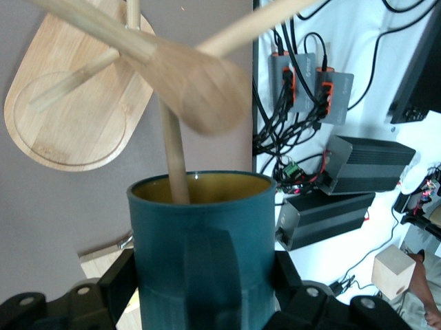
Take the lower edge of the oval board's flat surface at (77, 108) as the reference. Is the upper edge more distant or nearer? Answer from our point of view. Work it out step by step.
Normal (right, down, forward): x=0.41, y=0.46, z=-0.79
Result: nearer
